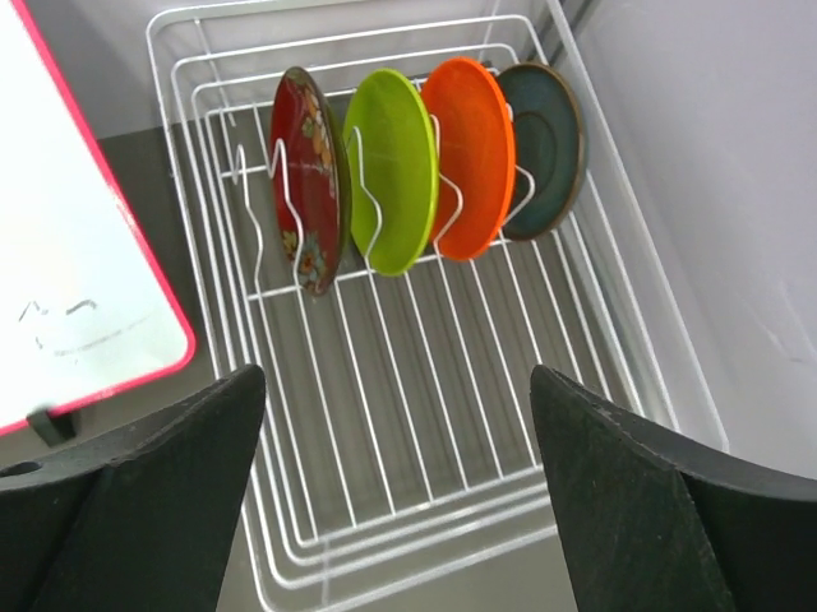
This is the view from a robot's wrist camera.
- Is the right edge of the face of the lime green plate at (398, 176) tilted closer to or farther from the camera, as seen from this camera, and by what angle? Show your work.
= Normal (right, down, forward): [-0.87, 0.11, -0.48]
Result: 62° closer to the camera
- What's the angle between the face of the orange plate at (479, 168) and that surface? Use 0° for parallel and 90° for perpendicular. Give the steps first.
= Normal (right, down, forward): [-0.89, 0.08, -0.45]
Other normal: [-0.87, 0.11, -0.48]
Result: 2°
